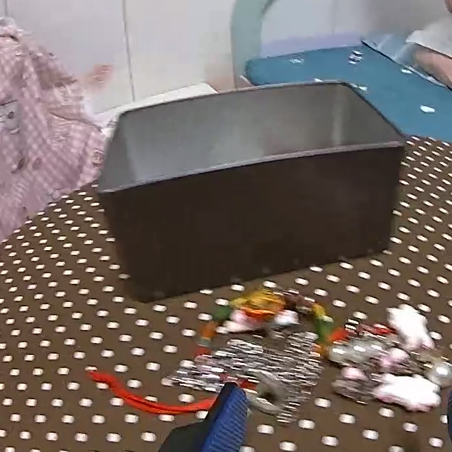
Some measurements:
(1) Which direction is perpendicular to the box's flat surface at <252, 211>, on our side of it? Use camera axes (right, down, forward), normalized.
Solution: (0.12, 0.60, -0.79)
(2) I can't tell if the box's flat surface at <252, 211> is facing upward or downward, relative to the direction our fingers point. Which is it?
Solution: Downward
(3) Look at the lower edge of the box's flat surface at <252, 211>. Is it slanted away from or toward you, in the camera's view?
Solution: Away from me
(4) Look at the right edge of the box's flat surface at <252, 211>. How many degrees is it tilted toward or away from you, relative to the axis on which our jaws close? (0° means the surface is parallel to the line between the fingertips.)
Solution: Away from me by 19 degrees
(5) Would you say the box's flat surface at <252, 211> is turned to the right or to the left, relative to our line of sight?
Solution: To the right
